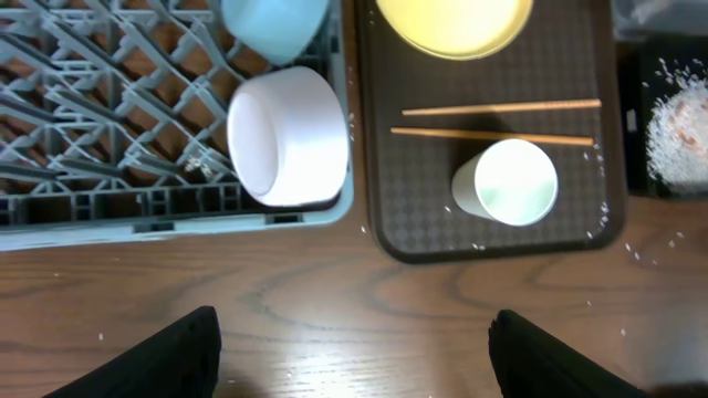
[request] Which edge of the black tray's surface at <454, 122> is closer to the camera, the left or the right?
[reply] The left edge
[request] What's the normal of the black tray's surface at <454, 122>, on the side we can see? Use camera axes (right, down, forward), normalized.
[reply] x=0.12, y=-0.04, z=-0.99
